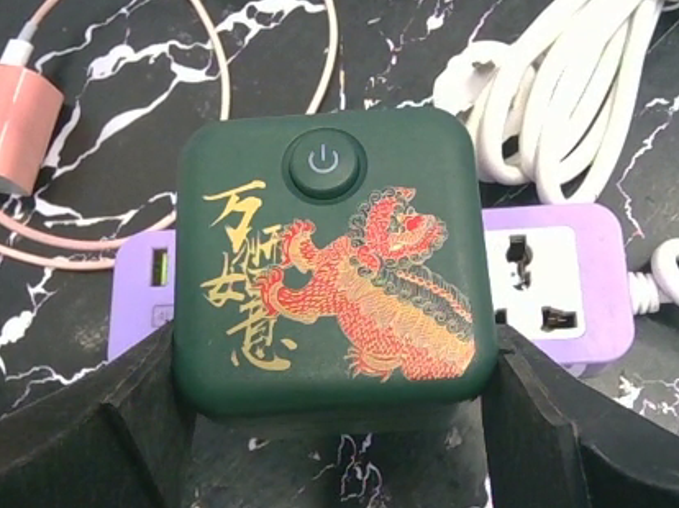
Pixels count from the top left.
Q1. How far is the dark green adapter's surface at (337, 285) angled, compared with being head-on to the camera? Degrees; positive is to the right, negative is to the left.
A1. -4

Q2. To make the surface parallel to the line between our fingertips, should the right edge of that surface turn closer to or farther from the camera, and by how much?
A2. turn it 1 degree farther from the camera

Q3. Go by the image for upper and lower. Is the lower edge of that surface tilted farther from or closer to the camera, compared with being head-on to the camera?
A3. closer

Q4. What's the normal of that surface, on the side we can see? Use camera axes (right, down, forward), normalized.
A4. x=-0.06, y=-0.32, z=-0.95

